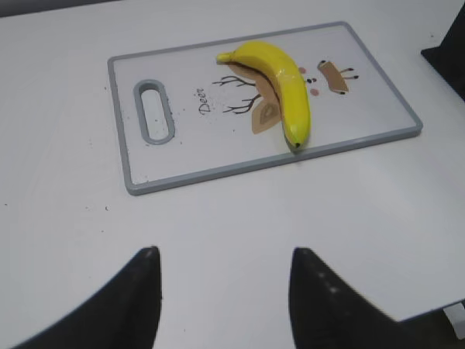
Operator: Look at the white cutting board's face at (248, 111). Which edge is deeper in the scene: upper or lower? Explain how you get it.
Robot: Normal (right, down, forward): (0.04, -0.55, -0.83)
Result: upper
